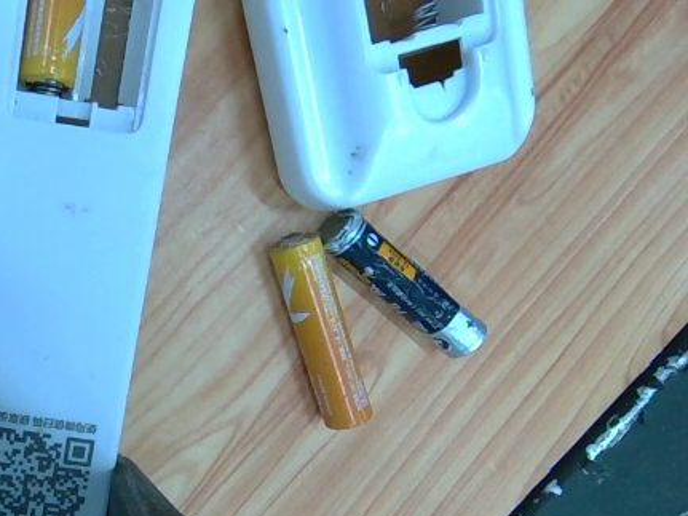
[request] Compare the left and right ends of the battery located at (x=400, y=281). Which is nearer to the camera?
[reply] left
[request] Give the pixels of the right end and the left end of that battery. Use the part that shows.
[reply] (x=476, y=350) and (x=328, y=217)
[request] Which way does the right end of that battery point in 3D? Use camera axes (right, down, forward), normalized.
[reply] x=0.65, y=0.62, z=0.44
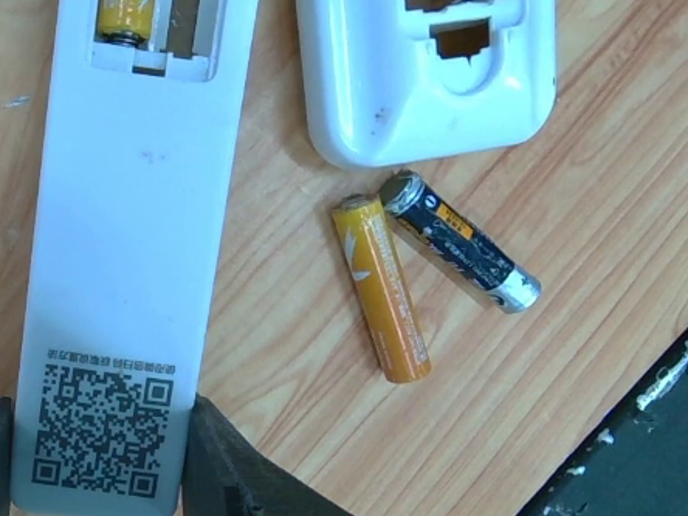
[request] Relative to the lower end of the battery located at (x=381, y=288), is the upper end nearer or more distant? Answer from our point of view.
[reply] nearer
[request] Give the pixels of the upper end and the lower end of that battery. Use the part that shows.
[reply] (x=352, y=195) and (x=410, y=381)
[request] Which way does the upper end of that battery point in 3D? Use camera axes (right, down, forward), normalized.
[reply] x=-0.30, y=-0.93, z=-0.23
